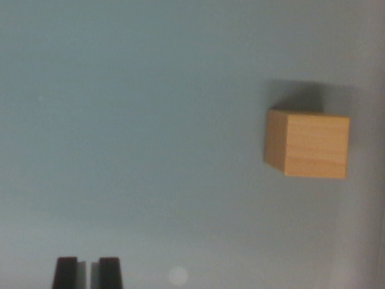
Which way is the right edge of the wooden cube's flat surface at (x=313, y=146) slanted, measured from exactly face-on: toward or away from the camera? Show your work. Normal (right, down, forward): (0.19, 0.16, -0.97)
Result: Away from the camera.
